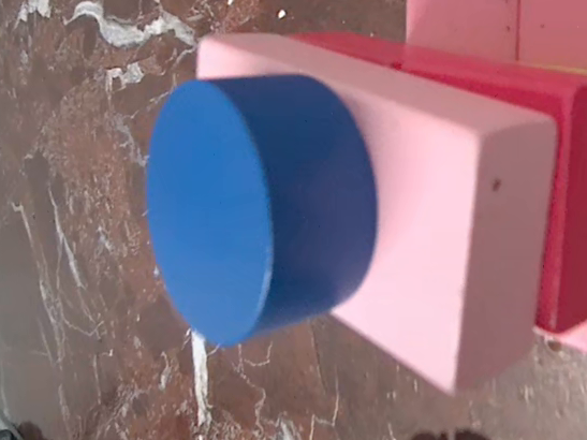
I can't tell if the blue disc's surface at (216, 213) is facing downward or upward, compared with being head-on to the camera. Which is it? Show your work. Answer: Normal (right, down, forward): [-0.81, 0.18, -0.56]
Result: Downward
